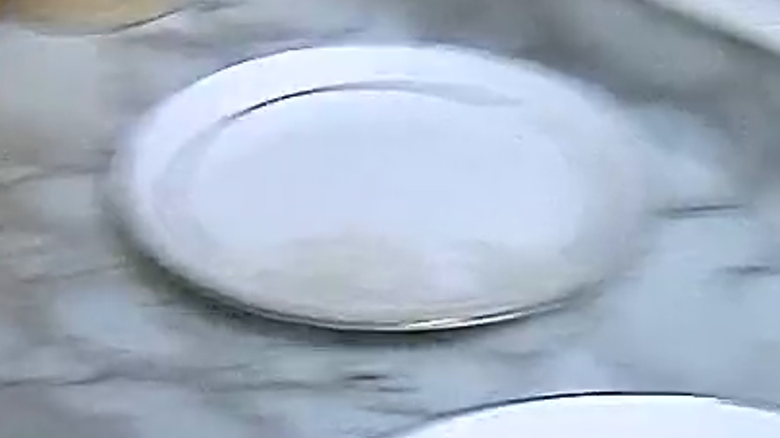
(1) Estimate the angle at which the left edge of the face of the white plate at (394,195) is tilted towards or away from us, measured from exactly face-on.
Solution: 7° towards us
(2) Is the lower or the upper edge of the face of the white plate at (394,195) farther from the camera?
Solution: the upper edge
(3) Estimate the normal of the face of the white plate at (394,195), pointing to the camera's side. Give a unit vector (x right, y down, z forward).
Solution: (0.06, -0.83, -0.56)
